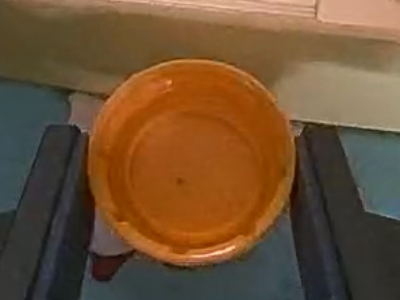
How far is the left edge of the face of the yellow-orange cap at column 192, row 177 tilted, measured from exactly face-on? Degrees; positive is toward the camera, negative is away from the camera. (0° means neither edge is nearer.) -6
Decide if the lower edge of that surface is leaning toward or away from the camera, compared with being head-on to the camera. toward the camera
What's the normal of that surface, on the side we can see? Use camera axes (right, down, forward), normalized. (-0.10, -0.29, -0.95)
